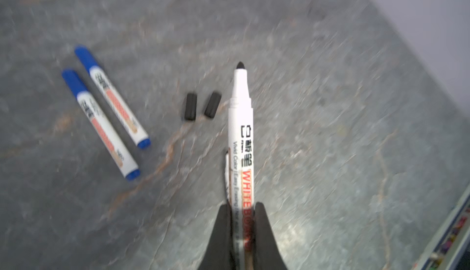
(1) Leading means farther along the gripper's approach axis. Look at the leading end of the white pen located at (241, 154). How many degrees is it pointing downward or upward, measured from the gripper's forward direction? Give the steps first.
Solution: Ends: upper (239, 61); lower (244, 269)
Axis, lower to upper (right, down, forward): [-0.02, -1.00, -0.05]
Fingers: [0.00, -0.52, 0.86]
Result: 62° up
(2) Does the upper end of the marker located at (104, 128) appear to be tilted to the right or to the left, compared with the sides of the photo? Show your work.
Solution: Ends: upper (65, 69); lower (135, 178)
Result: left
